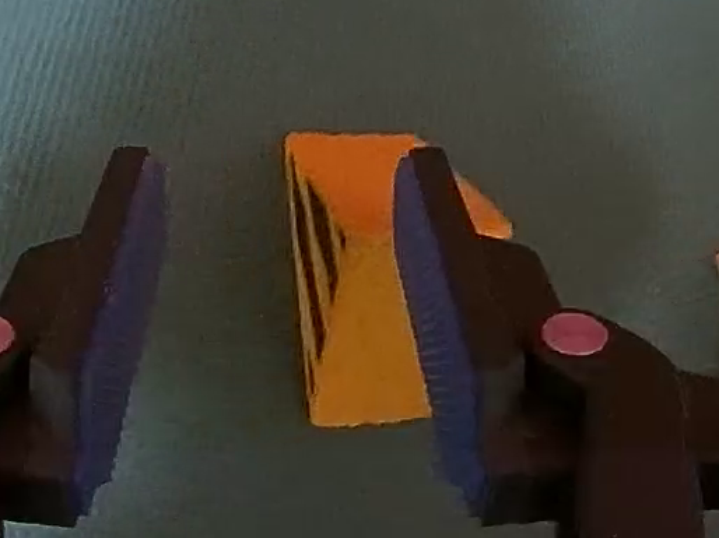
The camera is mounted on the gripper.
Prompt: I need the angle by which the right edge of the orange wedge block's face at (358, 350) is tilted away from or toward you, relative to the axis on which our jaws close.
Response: 3° away.

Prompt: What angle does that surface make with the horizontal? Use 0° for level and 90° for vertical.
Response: 49°.

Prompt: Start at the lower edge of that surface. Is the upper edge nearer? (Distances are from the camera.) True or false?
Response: True.

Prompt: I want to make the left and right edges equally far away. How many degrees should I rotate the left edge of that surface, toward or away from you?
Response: Turn it 11° away from me.

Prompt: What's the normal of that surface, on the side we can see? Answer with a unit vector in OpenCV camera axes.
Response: x=0.15, y=0.54, z=-0.83

